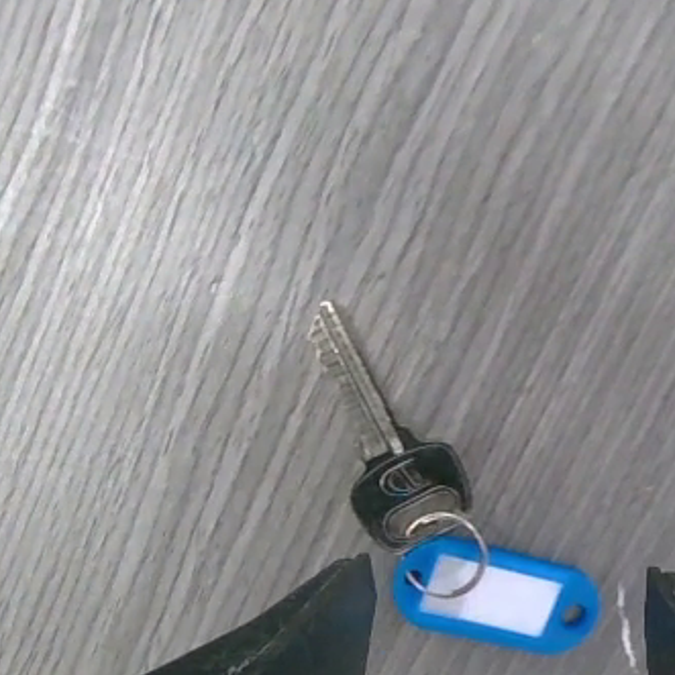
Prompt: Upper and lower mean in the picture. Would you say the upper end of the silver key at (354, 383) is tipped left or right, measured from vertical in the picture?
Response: left

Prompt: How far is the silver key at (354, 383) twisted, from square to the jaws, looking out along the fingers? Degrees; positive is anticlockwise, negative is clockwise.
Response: 24

